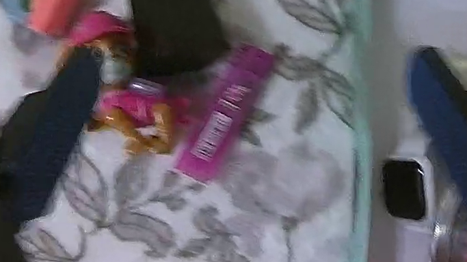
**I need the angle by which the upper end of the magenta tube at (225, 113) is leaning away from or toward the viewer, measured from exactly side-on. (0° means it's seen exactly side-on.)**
away from the viewer by 6°

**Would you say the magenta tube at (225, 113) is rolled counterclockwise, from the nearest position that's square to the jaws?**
no

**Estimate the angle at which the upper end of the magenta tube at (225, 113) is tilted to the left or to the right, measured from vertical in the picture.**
to the right by 26°

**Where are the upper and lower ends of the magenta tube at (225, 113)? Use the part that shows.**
(257, 47) and (193, 178)

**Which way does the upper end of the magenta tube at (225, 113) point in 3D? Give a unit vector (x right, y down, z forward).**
(0.42, -0.90, 0.07)

